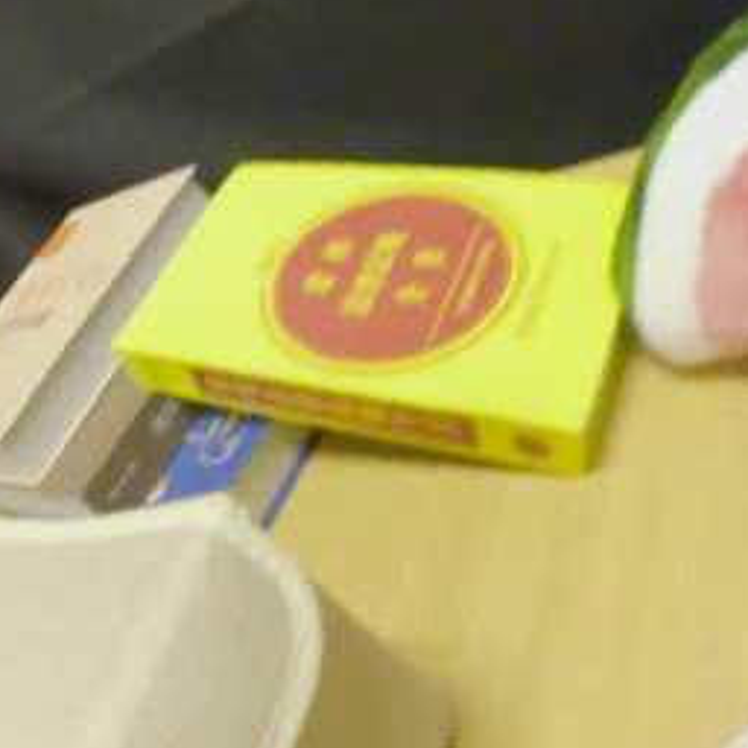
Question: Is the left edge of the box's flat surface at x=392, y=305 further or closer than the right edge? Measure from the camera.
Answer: Further

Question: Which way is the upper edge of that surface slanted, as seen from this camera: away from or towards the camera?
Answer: Away from the camera

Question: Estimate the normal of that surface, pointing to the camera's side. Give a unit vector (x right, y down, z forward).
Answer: x=-0.23, y=-0.59, z=-0.77

